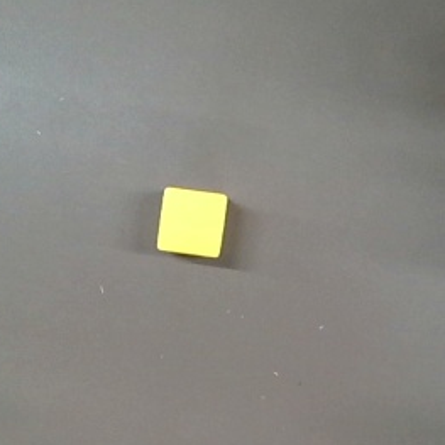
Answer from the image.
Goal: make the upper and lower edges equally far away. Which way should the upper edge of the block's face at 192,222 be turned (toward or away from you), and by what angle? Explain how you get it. Normal (right, down, forward): [-0.01, 0.01, -1.00]
Result: Turn it 1 degree away from me
